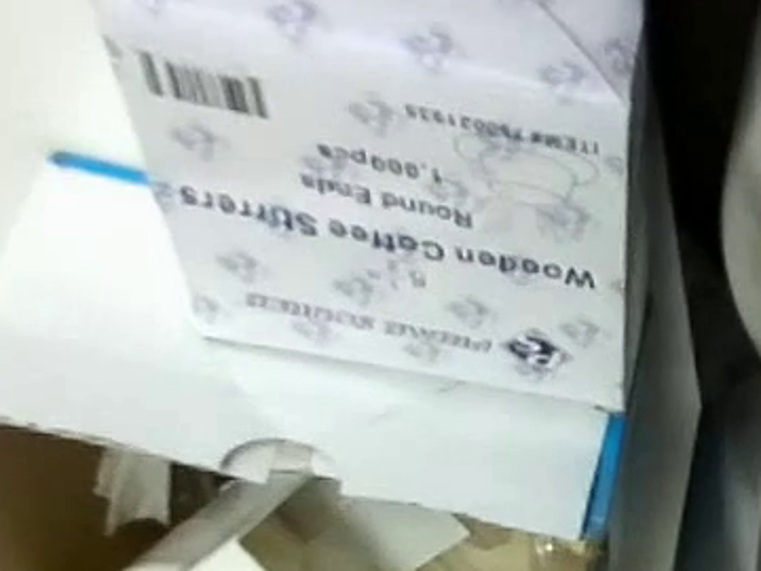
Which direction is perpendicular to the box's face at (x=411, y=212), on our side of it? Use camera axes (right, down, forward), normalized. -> [-0.26, 0.72, -0.64]
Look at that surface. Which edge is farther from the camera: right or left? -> Left
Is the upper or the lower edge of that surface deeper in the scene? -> Lower
